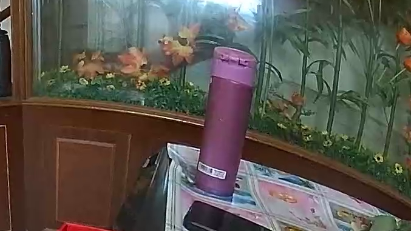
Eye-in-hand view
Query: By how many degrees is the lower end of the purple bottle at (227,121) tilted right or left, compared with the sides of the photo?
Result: 10 degrees left
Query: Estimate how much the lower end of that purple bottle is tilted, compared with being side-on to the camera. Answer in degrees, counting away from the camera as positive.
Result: 6
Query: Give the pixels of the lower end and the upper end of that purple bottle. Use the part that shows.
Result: (212,194) and (237,49)
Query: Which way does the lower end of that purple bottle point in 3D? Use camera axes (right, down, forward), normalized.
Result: [-0.20, 0.97, 0.11]
